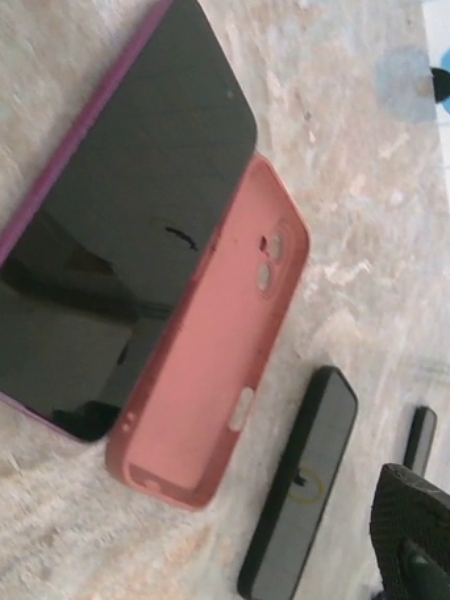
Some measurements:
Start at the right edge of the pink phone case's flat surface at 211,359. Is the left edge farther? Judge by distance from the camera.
No.

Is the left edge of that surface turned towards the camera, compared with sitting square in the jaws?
Yes.

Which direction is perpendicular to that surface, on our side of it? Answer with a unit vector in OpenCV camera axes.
(0.83, 0.14, -0.55)

